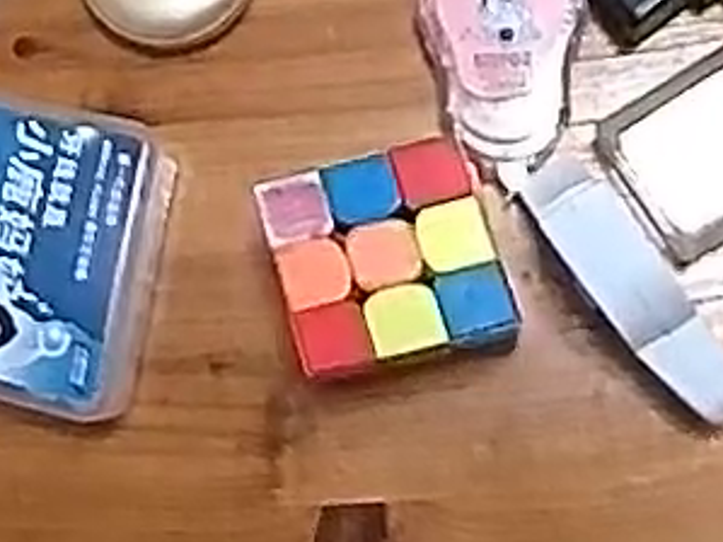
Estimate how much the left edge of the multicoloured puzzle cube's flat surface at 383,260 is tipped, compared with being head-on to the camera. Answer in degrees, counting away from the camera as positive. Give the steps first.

Normal (right, down, forward): (-0.09, -0.10, -0.99)
Result: 5

